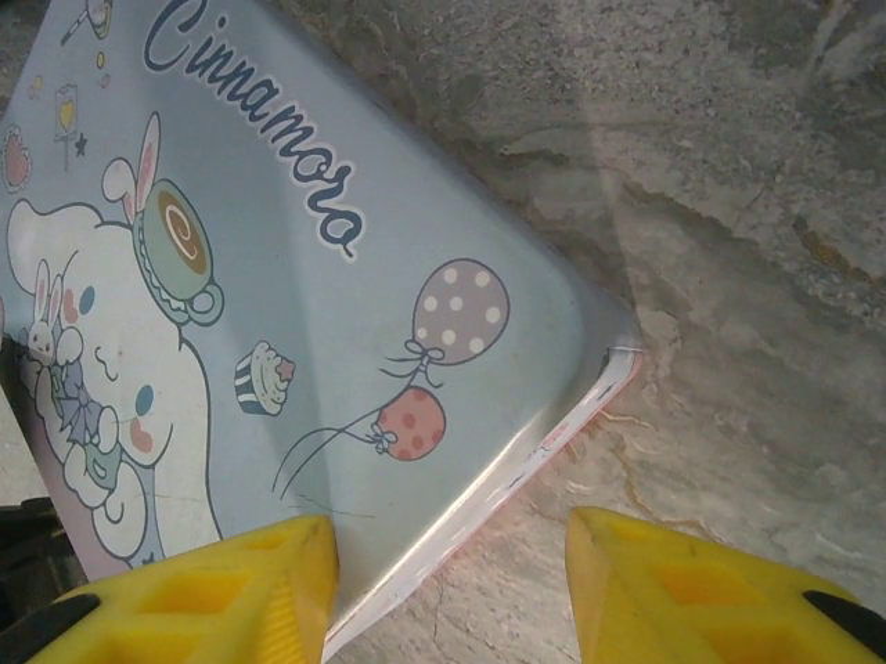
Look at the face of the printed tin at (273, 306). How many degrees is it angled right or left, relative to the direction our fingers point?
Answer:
left by 31 deg
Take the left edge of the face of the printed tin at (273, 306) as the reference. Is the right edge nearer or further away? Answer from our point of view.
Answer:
nearer
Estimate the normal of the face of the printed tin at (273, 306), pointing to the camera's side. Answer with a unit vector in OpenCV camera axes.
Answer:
x=-0.47, y=-0.06, z=-0.88
